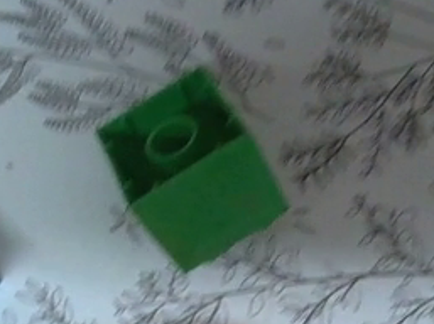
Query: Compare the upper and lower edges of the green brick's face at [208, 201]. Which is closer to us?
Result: the upper edge
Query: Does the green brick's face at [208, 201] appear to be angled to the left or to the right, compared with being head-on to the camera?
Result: to the right
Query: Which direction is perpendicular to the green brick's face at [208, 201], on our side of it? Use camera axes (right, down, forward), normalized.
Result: [0.34, 0.56, -0.75]
